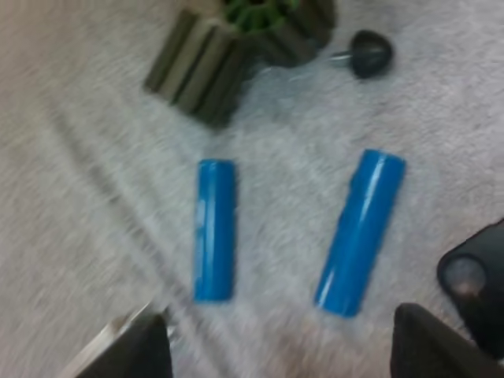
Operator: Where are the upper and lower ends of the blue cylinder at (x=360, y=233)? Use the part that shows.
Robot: (x=385, y=152) and (x=335, y=313)
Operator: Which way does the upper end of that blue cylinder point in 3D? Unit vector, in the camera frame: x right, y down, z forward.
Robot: (0.30, -0.96, 0.00)
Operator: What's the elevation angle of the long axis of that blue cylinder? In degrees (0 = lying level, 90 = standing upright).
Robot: 0°
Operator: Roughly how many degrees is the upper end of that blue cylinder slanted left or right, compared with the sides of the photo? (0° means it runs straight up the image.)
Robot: 17° right
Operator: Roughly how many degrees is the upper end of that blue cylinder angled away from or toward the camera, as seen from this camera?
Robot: 1° toward
